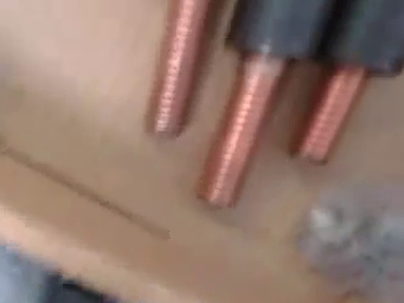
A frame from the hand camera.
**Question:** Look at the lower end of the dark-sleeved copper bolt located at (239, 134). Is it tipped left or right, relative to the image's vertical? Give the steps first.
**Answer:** Ends: lower (211, 205); upper (269, 56)
Result: Left

